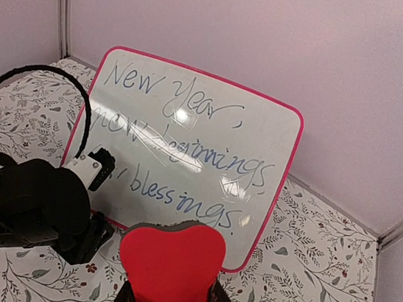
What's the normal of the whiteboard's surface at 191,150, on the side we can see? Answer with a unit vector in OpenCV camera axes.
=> [-0.02, -0.05, -1.00]
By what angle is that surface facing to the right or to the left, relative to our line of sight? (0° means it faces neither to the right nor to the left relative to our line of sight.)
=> 4° left
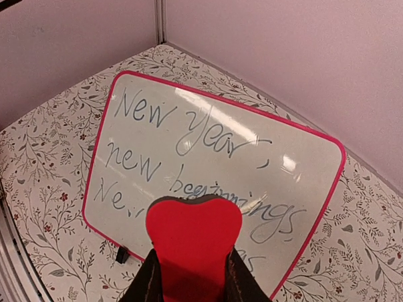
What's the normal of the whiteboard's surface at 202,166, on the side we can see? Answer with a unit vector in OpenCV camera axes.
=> [-0.27, 0.08, -0.96]
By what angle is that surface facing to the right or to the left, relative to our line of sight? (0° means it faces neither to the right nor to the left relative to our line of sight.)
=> 15° left
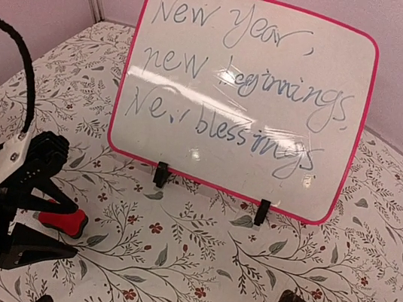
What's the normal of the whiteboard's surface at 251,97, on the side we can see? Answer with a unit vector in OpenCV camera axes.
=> [-0.21, 0.07, -0.98]
